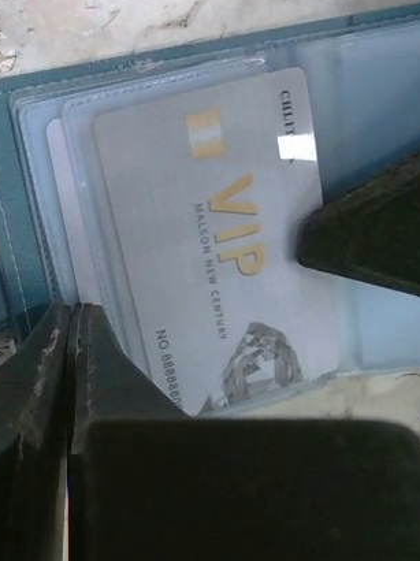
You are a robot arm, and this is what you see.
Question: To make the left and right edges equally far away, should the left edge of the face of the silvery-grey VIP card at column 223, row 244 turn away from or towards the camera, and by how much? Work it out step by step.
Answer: Normal (right, down, forward): [0.36, 0.26, -0.89]
Result: Turn it 23 degrees away from the camera

